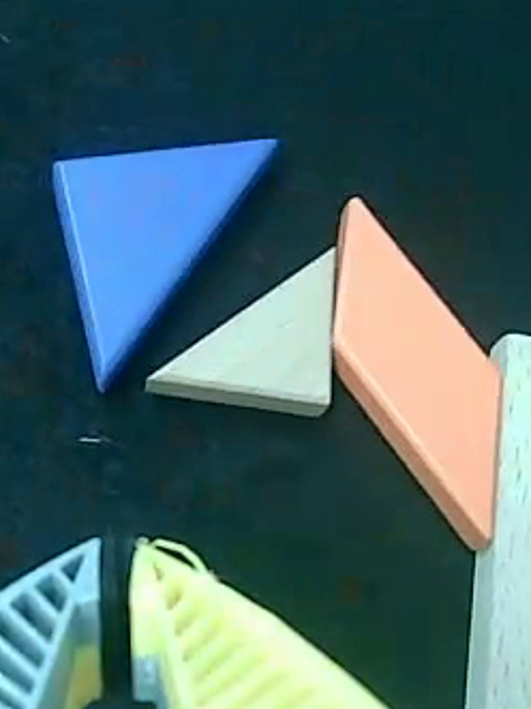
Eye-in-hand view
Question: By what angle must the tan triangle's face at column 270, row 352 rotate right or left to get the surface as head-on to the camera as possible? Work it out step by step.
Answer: Normal (right, down, forward): [0.19, -0.40, -0.90]
Result: turn it 12 degrees left

